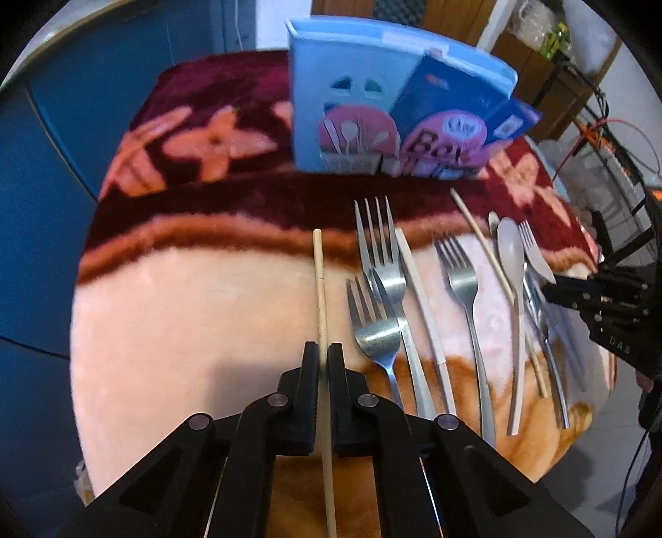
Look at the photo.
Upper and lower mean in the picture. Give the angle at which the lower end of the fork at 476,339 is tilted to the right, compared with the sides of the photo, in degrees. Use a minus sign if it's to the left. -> 10
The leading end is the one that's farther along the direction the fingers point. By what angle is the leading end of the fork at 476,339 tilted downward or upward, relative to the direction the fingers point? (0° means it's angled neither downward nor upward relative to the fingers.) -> upward by 58 deg
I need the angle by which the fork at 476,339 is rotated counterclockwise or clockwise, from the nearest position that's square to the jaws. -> counterclockwise by 10 deg
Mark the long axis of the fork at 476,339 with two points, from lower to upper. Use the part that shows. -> 486,448 and 447,233
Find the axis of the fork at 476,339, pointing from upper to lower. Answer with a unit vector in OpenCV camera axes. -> x=0.16, y=0.93, z=-0.33
